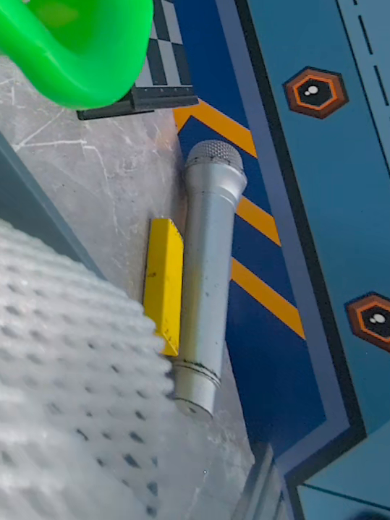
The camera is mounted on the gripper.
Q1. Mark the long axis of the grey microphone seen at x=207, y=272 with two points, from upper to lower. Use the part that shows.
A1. x=216, y=140 and x=196, y=418

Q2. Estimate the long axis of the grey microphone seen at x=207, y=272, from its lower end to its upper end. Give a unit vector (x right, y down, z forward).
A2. [0.14, -0.84, 0.52]

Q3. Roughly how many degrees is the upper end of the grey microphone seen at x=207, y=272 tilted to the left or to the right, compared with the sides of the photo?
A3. Right by 4°.

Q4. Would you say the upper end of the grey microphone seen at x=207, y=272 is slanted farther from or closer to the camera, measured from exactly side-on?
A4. Farther.

